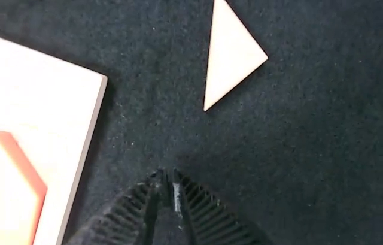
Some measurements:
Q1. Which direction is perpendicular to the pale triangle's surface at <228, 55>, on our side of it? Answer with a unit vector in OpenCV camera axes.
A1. x=0.03, y=0.14, z=-0.99

